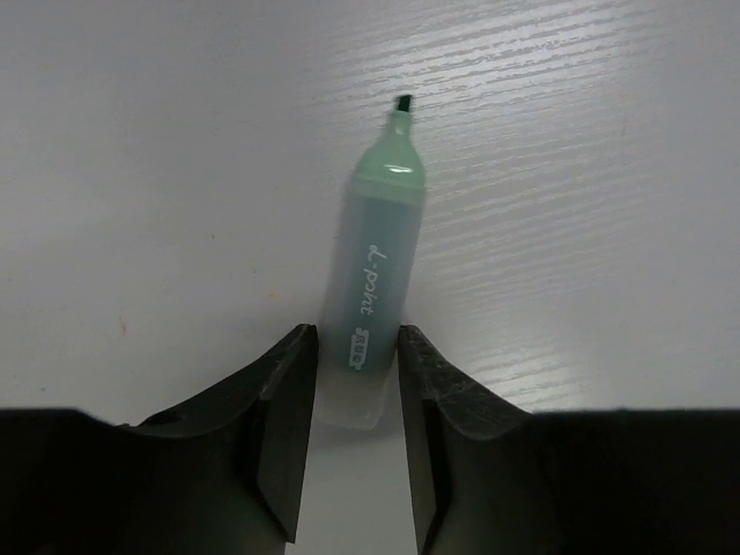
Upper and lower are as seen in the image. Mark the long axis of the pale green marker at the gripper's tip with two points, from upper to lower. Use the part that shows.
(407, 94) and (341, 425)
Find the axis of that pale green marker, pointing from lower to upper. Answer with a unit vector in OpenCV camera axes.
x=0.19, y=-0.97, z=-0.13
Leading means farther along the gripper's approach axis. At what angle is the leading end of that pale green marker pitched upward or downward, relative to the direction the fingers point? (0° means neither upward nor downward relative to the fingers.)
Up by 47 deg.
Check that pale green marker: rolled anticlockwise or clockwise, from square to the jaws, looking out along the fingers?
Clockwise.
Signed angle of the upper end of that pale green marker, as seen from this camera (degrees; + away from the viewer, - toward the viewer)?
-6
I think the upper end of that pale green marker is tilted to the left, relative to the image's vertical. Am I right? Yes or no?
No.
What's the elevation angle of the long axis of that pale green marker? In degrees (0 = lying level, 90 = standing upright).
1 deg.
